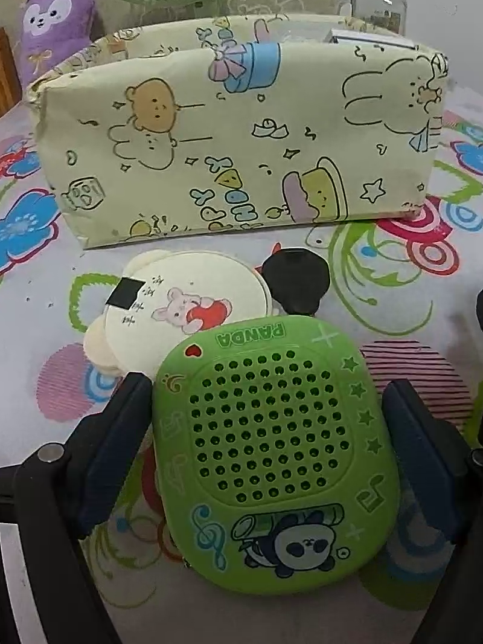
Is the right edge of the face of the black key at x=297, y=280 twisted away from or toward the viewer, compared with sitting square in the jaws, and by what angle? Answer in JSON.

{"direction": "away", "degrees": 1}

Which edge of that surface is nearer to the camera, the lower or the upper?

Lower

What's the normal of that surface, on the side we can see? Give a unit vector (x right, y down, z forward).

x=-0.02, y=-0.53, z=-0.85

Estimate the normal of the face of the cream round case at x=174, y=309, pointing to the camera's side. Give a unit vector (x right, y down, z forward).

x=-0.09, y=-0.60, z=-0.79

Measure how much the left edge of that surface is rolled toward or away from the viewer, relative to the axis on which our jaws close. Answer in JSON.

{"direction": "away", "degrees": 3}

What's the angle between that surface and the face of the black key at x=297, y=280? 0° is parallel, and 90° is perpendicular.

7°

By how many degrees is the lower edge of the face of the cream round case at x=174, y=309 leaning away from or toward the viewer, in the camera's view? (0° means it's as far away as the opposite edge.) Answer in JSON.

{"direction": "toward", "degrees": 40}

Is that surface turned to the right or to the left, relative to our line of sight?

Left

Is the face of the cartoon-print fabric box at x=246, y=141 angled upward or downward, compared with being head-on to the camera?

Down

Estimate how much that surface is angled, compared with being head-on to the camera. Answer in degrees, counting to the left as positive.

-5

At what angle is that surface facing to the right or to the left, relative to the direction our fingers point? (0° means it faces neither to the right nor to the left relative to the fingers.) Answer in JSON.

{"direction": "right", "degrees": 7}

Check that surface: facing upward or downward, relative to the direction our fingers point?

Down

